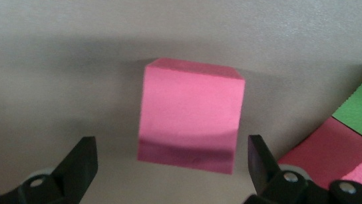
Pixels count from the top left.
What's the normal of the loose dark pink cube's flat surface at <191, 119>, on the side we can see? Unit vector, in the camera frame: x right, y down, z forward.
x=-0.09, y=0.26, z=-0.96

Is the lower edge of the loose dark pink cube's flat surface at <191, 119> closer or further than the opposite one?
further

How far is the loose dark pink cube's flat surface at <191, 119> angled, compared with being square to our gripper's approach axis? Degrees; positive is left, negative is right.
4

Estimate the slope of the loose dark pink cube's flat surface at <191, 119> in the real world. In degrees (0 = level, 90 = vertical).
0 degrees

